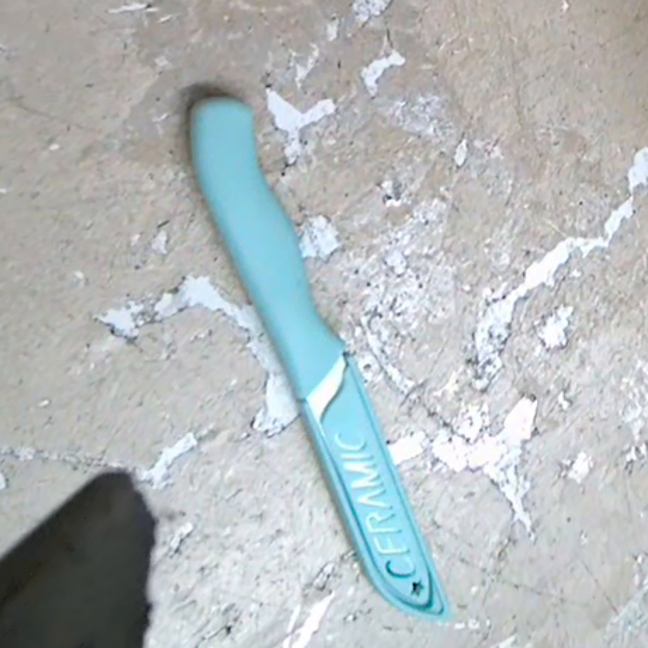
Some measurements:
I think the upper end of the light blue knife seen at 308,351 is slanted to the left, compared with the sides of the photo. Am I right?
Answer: yes
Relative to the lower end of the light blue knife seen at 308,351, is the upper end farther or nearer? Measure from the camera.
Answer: nearer
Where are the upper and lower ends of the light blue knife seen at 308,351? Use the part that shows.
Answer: 199,94 and 427,632
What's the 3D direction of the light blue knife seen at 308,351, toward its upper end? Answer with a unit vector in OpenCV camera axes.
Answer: x=-0.42, y=-0.86, z=-0.31
